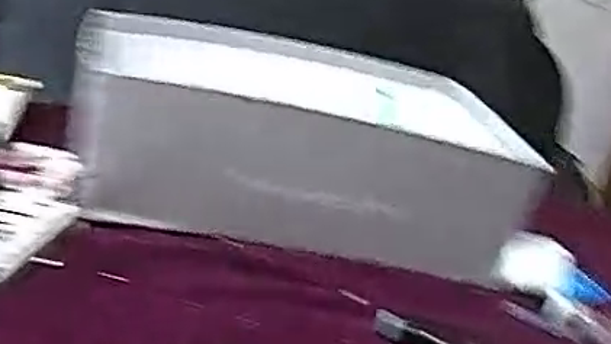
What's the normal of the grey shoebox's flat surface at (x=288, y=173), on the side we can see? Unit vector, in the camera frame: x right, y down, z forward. [0.16, 0.38, -0.91]
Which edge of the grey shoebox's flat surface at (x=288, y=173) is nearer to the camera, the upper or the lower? The upper edge.
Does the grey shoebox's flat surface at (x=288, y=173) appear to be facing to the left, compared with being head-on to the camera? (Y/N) N
